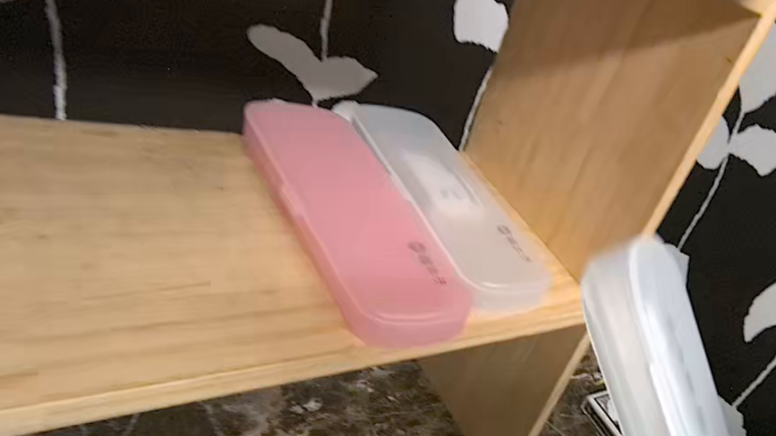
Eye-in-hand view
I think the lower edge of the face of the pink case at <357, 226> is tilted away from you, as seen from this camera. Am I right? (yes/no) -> No
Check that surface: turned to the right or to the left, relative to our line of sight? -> Right
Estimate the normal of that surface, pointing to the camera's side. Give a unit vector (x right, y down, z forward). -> [0.23, -0.81, -0.53]
